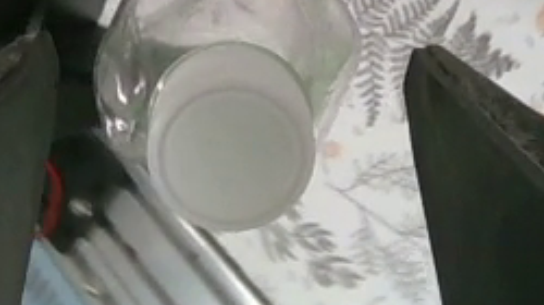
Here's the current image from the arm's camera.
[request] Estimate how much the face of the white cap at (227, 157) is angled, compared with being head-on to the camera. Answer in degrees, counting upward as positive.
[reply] -23
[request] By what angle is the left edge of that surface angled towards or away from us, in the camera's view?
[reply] 3 deg towards.
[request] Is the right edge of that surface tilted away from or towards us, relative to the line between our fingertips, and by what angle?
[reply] 3 deg away.
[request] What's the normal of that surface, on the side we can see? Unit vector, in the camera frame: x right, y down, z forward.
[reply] x=0.09, y=0.38, z=-0.92
